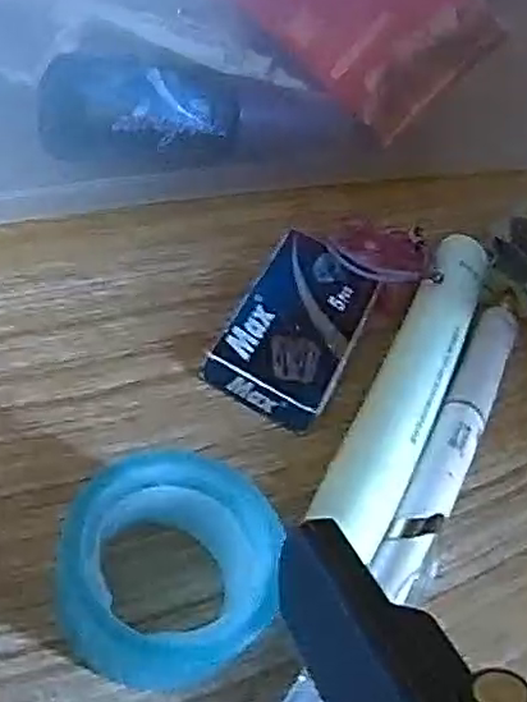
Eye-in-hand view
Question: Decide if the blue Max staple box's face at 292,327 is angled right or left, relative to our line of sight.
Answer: Right.

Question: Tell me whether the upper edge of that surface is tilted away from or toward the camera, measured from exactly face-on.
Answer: Away.

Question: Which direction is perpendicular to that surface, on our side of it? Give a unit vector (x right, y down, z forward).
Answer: (0.28, -0.55, -0.79)

